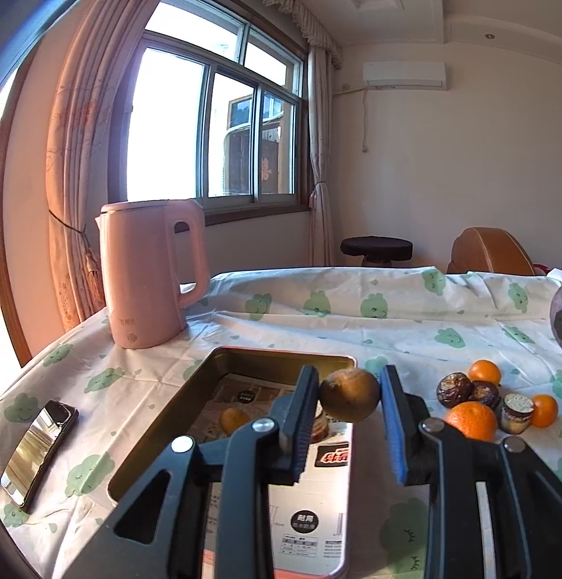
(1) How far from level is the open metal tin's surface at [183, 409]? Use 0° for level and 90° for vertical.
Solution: 86 deg
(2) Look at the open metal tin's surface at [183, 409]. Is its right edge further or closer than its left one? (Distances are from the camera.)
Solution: further
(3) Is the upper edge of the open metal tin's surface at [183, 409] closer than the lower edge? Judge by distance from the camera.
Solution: yes
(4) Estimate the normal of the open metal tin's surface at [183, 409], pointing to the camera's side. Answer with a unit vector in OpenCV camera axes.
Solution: [0.96, 0.10, -0.27]
